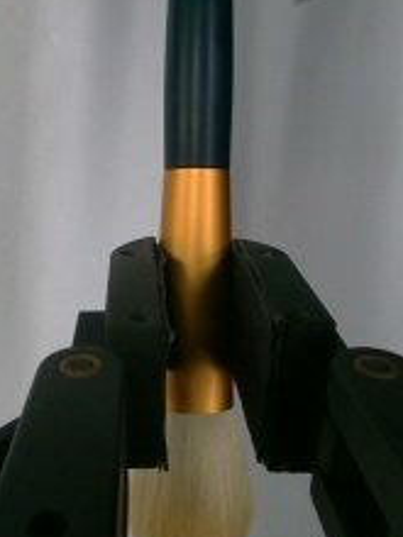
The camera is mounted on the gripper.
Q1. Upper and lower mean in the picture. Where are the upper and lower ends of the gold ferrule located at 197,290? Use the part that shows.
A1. 193,168 and 200,413

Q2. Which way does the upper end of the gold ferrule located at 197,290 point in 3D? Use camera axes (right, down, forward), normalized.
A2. (-0.03, -1.00, -0.08)

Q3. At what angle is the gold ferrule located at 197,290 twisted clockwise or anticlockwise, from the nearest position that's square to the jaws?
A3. 2° anticlockwise

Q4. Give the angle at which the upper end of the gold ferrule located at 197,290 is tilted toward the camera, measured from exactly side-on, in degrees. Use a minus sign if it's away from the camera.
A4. 7

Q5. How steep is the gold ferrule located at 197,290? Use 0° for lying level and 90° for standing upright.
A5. 1°

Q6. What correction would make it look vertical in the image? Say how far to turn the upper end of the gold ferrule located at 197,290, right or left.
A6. turn it 1° right

